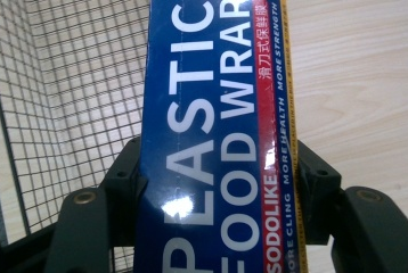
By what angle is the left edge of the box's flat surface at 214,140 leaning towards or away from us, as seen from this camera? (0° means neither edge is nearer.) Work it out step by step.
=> Normal (right, down, forward): (-0.05, -0.24, -0.97)
Result: 0 degrees
